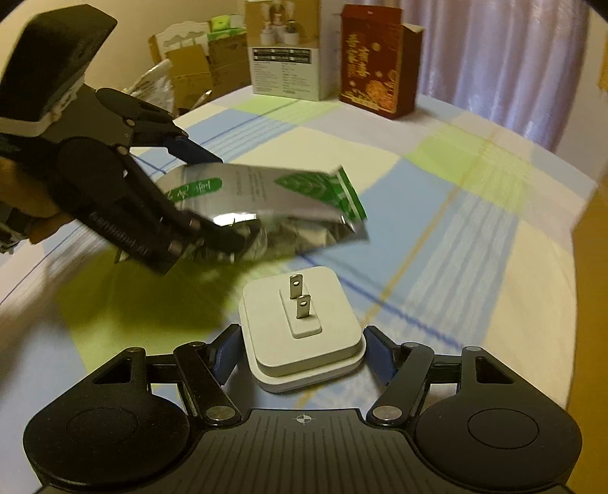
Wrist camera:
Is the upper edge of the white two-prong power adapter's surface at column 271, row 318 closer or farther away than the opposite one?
Farther away.

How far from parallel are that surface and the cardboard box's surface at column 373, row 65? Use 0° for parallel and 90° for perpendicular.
88 deg.

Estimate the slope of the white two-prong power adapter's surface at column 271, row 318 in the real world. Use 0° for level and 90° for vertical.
2 deg.

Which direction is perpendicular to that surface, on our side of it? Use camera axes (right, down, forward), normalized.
(0.01, -0.67, -0.74)

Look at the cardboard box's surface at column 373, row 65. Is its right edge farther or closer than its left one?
Closer.

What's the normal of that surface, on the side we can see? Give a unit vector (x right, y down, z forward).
(-0.73, 0.52, -0.44)

